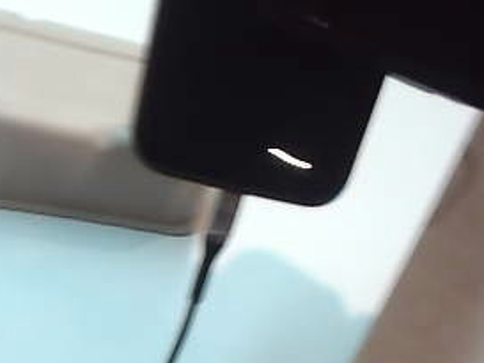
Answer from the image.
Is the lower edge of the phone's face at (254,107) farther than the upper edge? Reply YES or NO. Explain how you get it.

Normal (right, down, forward): (0.26, 0.25, -0.93)
Result: YES

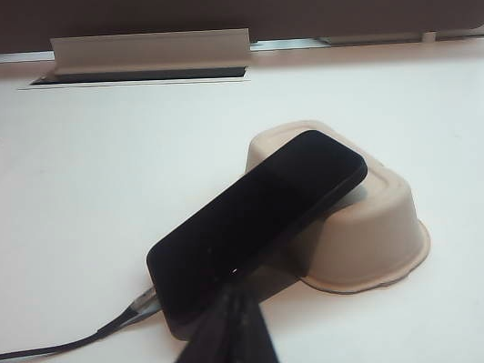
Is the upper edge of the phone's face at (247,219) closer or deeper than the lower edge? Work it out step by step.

Normal (right, down, forward): (-0.41, -0.64, -0.65)
Result: Deeper.

